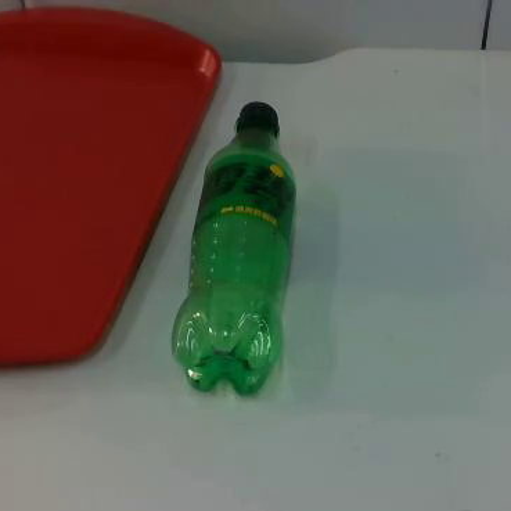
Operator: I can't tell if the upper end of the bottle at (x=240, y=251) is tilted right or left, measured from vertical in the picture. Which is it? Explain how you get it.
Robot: Ends: upper (x=263, y=103); lower (x=218, y=392)
Result: right
